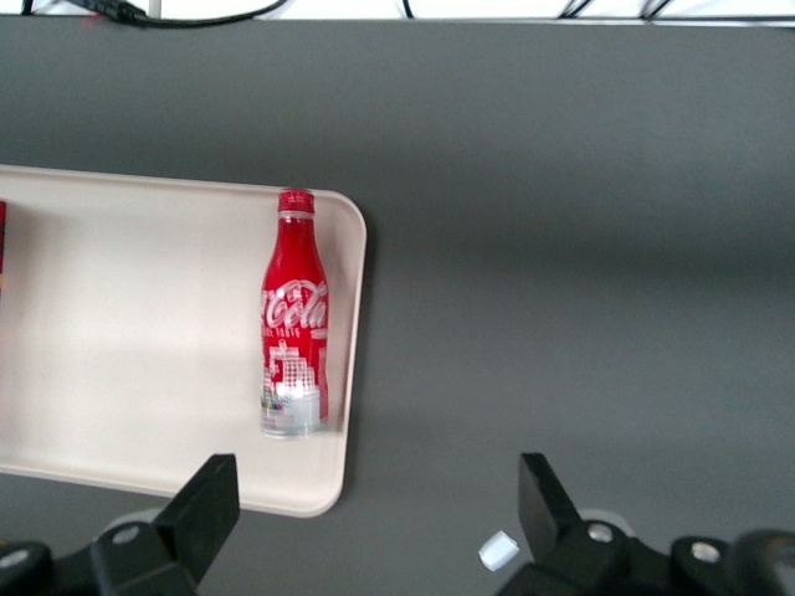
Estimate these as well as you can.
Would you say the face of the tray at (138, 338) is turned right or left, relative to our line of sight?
left
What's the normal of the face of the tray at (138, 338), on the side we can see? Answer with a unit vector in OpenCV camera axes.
(-0.09, -0.02, -1.00)
